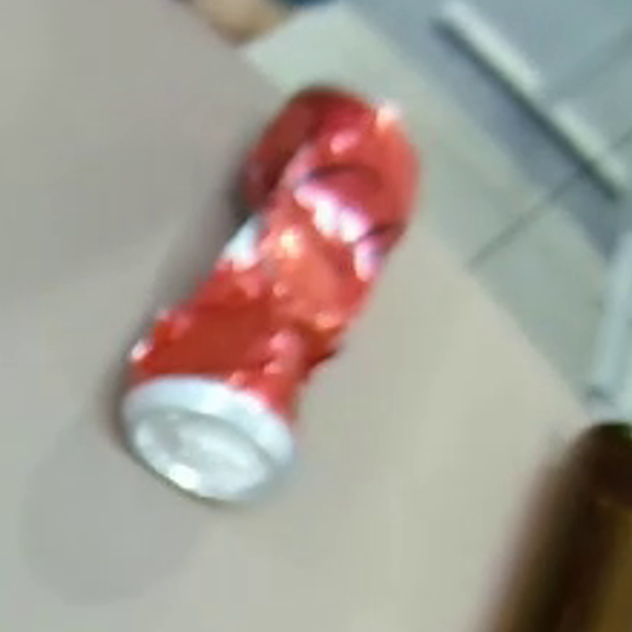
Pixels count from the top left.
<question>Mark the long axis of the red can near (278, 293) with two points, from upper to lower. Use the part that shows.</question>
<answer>(378, 100) and (167, 481)</answer>
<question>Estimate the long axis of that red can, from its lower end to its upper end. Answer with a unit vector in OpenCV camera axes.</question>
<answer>[0.43, -0.75, 0.51]</answer>
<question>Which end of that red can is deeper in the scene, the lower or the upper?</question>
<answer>upper</answer>
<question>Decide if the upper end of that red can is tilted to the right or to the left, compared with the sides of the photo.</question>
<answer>right</answer>
